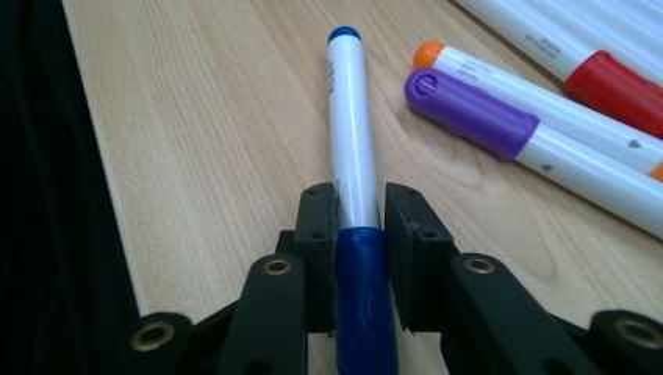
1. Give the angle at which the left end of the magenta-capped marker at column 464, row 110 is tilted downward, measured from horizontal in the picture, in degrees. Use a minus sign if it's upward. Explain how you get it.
Ends: left column 407, row 79; right column 525, row 143
Result: -29
